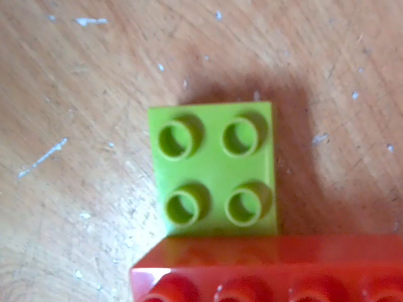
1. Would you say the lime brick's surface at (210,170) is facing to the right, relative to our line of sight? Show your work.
Normal (right, down, forward): (-0.27, 0.03, -0.96)
Result: No.
